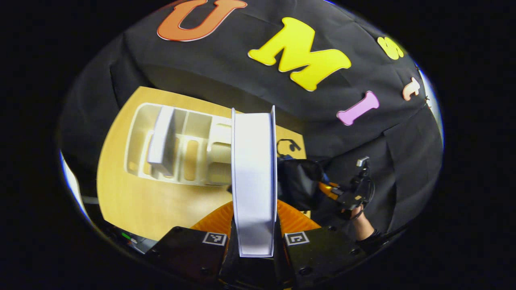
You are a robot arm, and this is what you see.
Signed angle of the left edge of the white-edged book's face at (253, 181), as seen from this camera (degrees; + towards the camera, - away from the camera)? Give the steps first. Normal (right, down, forward): [0.05, -0.16, -0.99]
Result: 1
